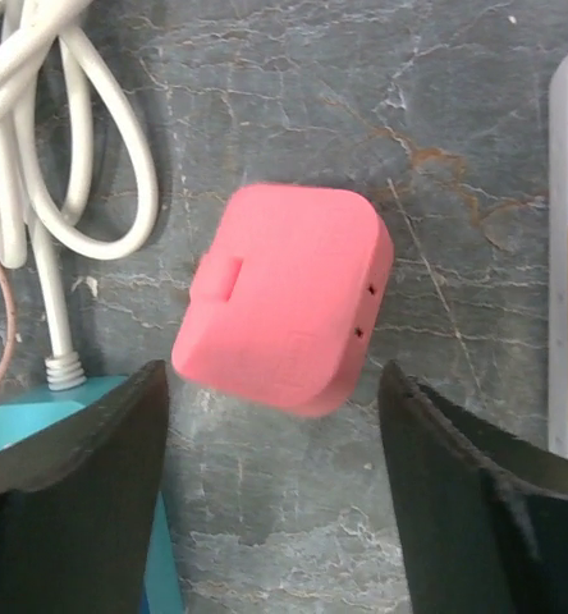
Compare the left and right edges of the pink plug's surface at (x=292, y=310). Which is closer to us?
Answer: Right
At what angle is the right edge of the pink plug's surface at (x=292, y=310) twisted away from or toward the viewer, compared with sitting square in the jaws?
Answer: 21° toward
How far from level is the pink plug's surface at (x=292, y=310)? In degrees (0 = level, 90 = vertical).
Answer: 17°
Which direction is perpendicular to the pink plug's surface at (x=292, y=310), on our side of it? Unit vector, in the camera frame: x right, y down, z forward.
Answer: [-0.35, -0.14, -0.93]
